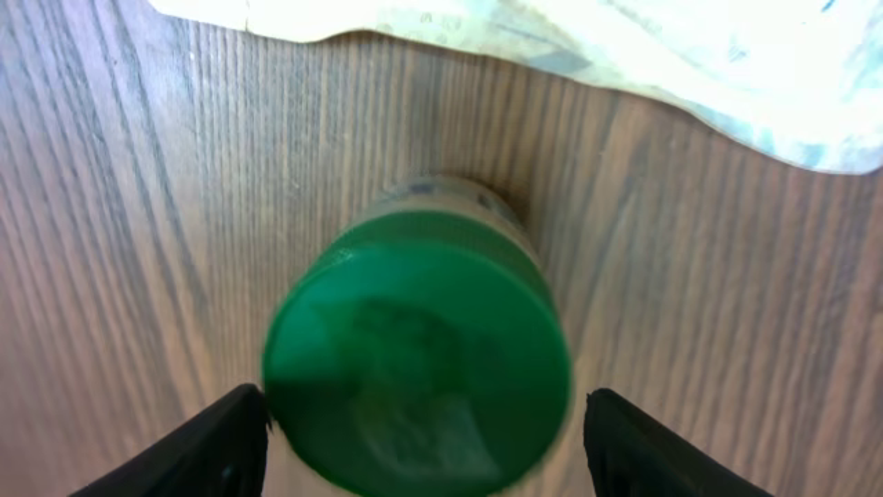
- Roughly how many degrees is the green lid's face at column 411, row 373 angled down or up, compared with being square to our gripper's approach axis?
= 11 degrees up
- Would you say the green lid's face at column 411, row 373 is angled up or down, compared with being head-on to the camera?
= down
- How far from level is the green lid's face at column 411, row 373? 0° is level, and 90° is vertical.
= 6 degrees
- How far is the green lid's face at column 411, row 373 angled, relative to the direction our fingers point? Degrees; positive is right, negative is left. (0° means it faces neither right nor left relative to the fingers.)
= 0
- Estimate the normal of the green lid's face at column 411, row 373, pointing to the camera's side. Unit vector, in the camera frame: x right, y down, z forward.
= [0.01, 0.24, -0.97]
